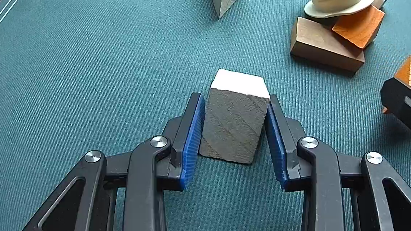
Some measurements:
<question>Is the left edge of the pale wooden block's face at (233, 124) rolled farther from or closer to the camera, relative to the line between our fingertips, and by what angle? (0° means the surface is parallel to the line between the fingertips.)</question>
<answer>8 deg farther from the camera</answer>
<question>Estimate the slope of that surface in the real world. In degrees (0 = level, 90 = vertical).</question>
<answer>46 deg</answer>
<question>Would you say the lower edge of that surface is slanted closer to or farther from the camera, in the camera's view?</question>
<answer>farther from the camera</answer>
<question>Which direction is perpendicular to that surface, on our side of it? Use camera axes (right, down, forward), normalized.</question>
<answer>[-0.23, 0.40, -0.89]</answer>
